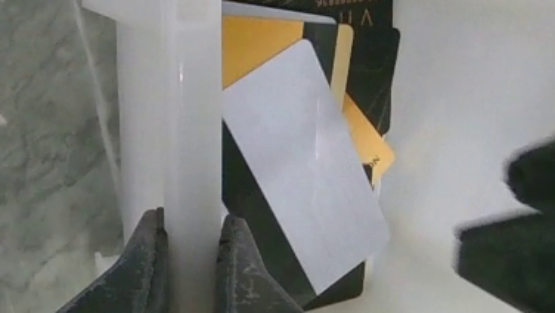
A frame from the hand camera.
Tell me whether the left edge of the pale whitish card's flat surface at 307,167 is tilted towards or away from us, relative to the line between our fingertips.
Towards
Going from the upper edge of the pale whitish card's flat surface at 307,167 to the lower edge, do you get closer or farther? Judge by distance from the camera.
Farther
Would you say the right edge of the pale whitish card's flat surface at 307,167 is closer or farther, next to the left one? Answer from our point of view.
Farther
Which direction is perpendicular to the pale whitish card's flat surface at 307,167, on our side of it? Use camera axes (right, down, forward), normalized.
x=0.53, y=0.17, z=-0.83
